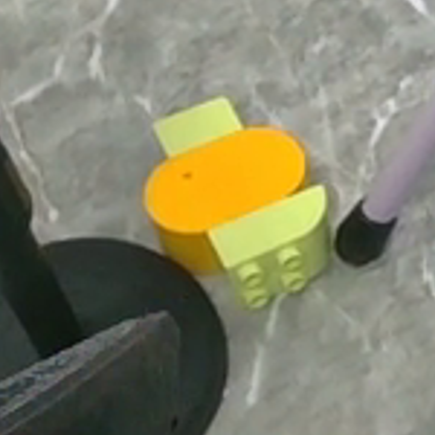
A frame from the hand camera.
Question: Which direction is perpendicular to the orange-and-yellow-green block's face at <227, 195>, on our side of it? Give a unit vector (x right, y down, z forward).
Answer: [-0.17, -0.53, -0.83]

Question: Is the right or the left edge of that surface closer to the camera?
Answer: Right.

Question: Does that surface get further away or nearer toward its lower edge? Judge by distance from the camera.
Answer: Nearer.

